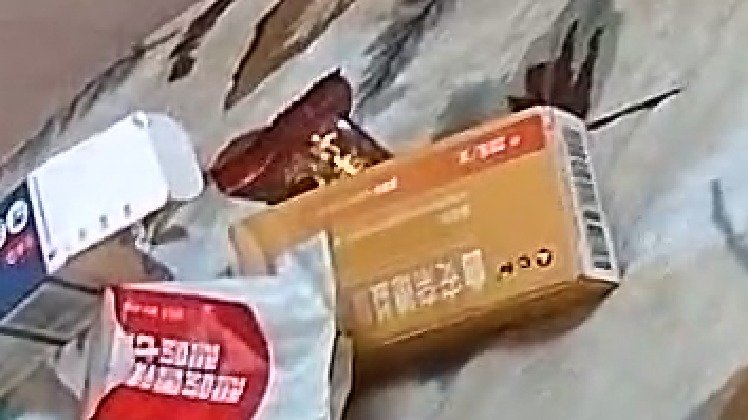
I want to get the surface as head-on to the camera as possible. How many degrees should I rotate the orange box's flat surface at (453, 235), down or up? turn it 4° down
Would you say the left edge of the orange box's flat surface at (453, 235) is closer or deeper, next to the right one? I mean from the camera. deeper
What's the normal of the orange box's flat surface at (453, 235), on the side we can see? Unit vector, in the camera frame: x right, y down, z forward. x=-0.59, y=-0.08, z=-0.80
